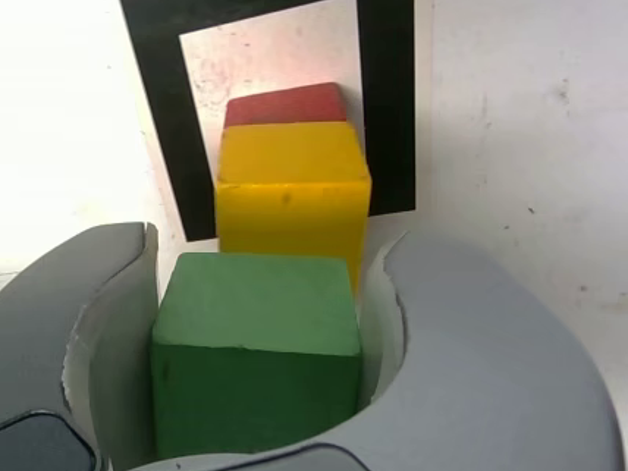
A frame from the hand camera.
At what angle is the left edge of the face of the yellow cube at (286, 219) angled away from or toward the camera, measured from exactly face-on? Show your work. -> Normal (right, down, forward): x=0.05, y=0.45, z=-0.89
Result: Toward the camera by 1°.
